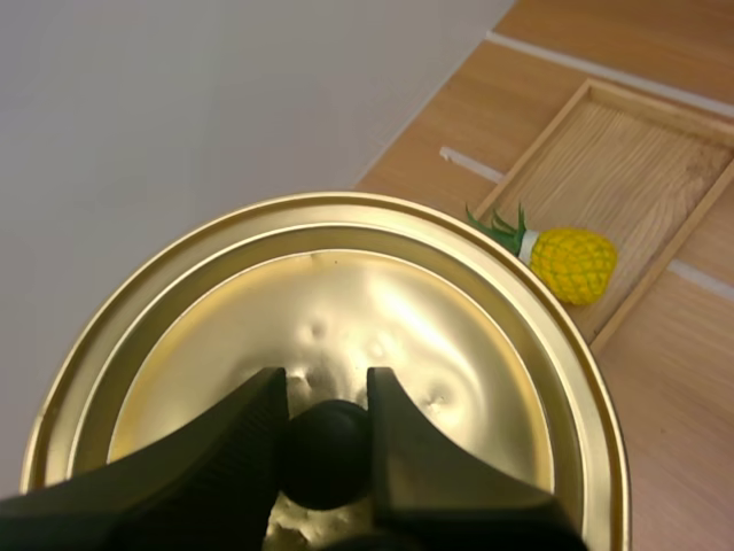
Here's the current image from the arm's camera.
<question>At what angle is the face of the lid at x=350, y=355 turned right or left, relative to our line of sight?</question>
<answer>left by 4°</answer>
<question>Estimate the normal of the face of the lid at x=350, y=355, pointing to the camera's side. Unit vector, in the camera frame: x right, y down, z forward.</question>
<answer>[-0.03, -0.23, -0.97]</answer>
